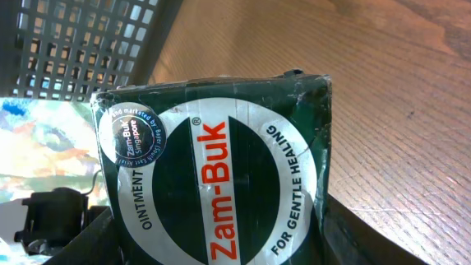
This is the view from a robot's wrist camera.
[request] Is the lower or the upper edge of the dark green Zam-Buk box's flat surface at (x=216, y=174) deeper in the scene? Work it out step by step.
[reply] Normal (right, down, forward): x=0.10, y=0.27, z=-0.96
Result: The lower edge
